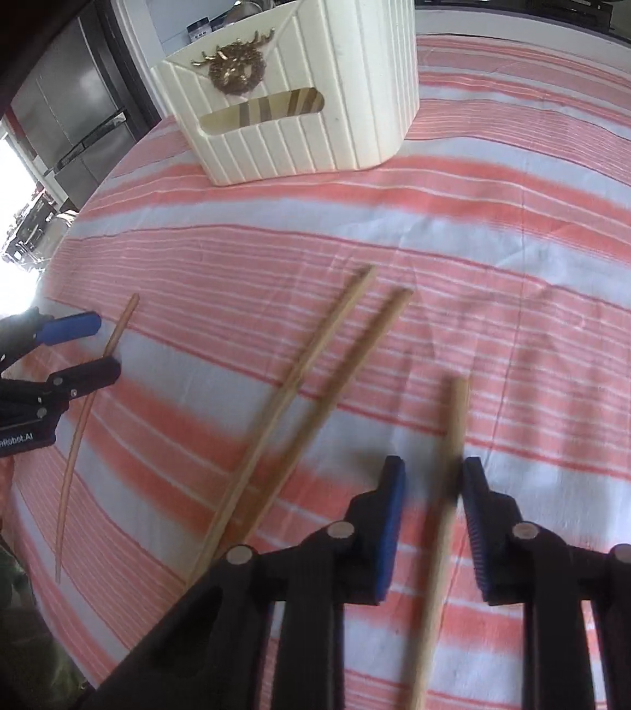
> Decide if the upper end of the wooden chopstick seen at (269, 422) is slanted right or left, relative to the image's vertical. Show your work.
Ends: upper (372, 264); lower (192, 589)
Result: Right.
